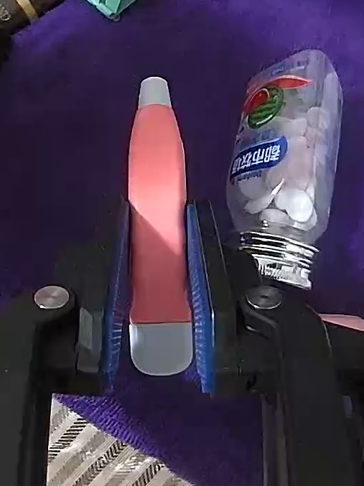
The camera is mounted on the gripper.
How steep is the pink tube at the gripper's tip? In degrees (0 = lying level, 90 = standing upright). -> 1 degree
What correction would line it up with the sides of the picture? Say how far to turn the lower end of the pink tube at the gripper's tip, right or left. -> turn it left by 2 degrees
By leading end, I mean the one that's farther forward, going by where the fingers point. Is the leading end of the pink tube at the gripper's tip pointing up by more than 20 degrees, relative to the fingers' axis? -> yes
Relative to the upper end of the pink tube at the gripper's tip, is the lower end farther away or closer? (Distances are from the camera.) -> closer
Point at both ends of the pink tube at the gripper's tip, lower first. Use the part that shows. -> 162,376 and 152,77
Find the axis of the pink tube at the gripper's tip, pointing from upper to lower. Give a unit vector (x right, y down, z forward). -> [0.05, 0.97, -0.22]
